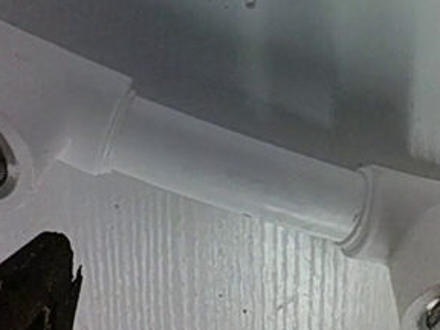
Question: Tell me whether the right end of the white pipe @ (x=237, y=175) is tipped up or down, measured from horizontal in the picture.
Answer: down

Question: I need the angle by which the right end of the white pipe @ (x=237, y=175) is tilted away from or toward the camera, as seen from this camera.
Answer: away from the camera by 7 degrees

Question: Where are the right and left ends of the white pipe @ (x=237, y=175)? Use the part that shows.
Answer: (x=360, y=216) and (x=118, y=127)

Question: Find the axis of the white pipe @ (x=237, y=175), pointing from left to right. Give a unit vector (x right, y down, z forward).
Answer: [0.93, 0.35, 0.08]

